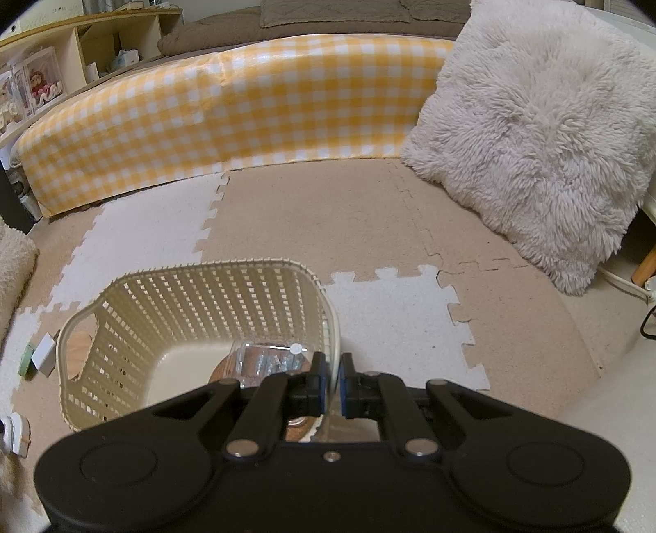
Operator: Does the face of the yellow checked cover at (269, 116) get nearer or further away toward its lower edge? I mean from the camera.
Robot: Further away
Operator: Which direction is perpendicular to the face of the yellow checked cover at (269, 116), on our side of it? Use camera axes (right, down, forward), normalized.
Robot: (0.09, 0.82, -0.56)
